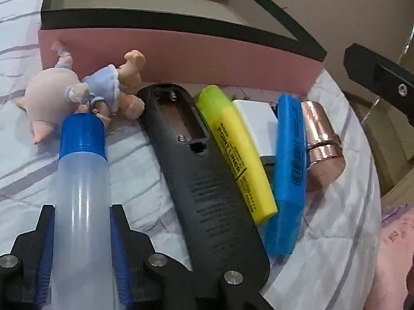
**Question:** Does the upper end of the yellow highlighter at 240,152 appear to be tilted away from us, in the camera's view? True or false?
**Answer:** true

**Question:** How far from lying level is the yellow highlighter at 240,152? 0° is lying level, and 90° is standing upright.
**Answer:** 1 degree

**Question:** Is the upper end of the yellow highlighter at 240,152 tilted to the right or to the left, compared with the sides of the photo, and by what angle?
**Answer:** to the left by 24 degrees

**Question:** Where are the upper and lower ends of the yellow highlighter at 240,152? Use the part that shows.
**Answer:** 206,87 and 267,221

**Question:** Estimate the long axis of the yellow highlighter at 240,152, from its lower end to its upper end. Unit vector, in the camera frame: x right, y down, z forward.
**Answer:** [-0.35, -0.82, 0.46]

